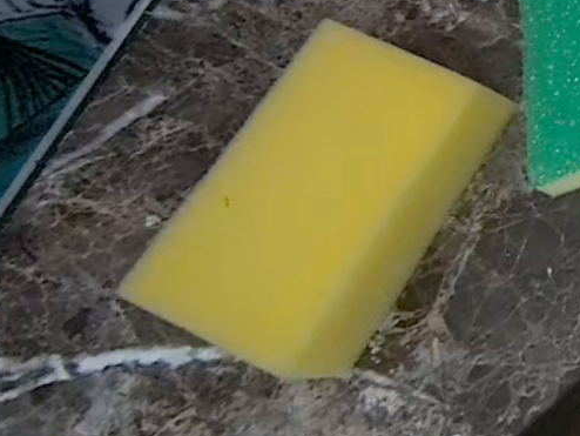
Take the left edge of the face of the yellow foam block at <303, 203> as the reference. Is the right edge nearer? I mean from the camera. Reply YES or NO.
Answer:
YES
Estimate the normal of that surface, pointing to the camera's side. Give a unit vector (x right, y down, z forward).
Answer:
[-0.59, -0.21, -0.78]
